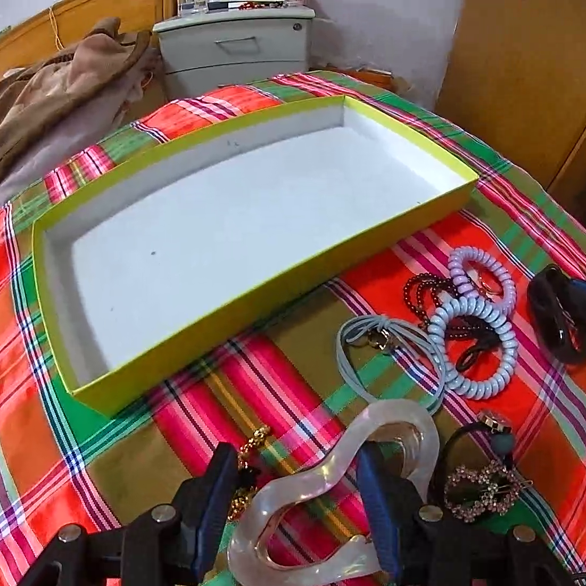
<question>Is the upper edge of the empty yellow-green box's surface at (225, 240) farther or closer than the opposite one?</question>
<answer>farther</answer>
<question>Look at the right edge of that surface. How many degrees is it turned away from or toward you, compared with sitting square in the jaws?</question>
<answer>away by 1 degree</answer>
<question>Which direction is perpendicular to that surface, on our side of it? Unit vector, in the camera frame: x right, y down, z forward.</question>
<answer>x=0.03, y=-0.57, z=-0.82</answer>
